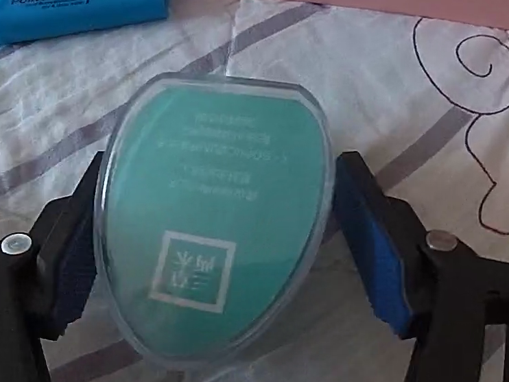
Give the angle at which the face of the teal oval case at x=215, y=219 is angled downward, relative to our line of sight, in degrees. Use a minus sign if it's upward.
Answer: -11
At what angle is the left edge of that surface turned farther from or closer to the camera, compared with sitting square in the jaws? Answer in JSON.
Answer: {"direction": "farther", "degrees": 4}
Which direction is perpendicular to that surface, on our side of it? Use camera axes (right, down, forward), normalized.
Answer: [-0.01, -0.25, -0.97]
